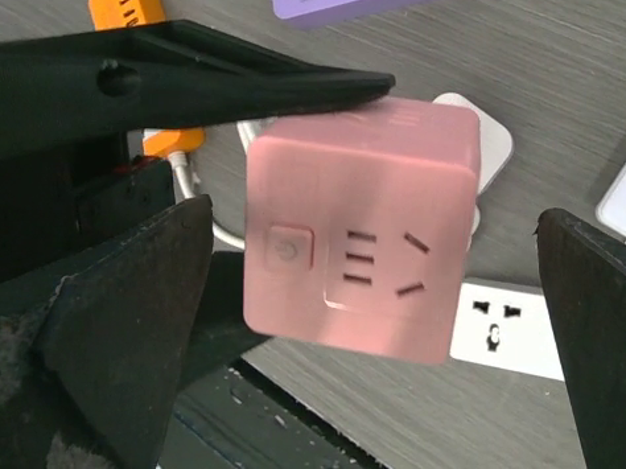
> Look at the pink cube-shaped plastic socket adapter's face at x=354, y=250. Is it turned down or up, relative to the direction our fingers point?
Up
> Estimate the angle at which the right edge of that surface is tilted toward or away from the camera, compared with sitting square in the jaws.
Toward the camera by 7°
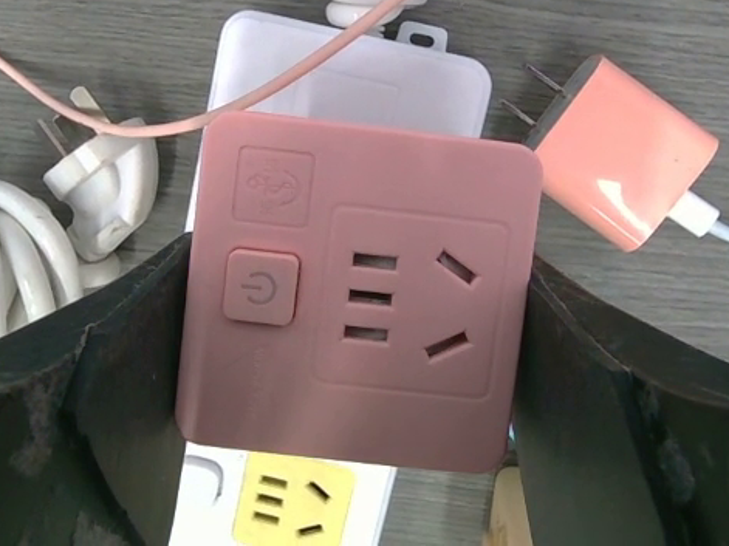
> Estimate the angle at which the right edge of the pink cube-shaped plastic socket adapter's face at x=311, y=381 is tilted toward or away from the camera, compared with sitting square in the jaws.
0°
